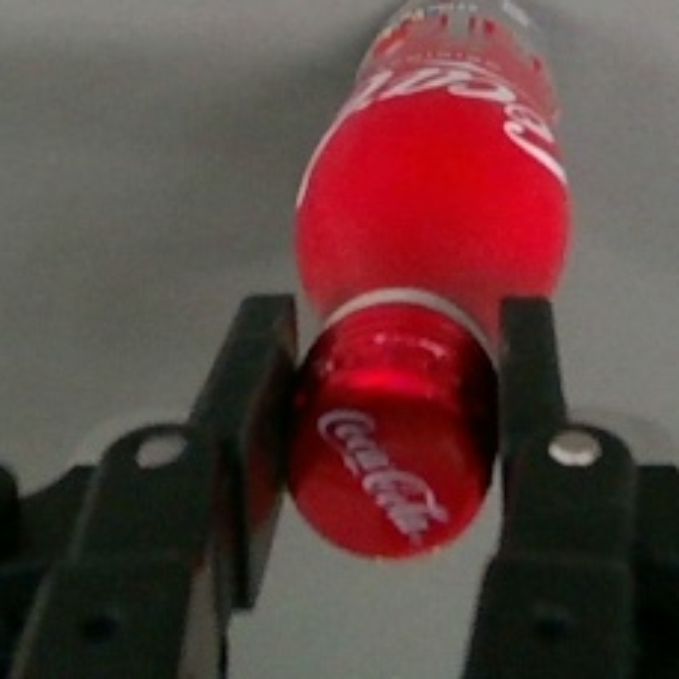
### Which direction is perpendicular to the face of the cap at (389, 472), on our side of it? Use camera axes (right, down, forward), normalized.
x=-0.12, y=0.45, z=-0.88

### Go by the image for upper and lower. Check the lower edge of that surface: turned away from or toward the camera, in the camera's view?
away

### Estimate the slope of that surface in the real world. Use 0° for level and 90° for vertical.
1 degree

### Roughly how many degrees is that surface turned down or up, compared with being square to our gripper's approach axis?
2 degrees down

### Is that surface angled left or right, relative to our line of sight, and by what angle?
6 degrees left

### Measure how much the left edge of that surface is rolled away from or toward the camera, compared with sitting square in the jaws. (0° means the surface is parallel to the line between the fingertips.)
2 degrees away

